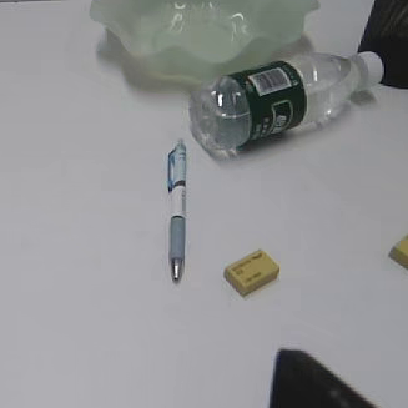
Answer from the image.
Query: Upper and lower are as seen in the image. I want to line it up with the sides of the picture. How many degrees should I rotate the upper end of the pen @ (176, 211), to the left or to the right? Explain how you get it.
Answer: Ends: upper (176, 140); lower (177, 282)
Result: 0 deg
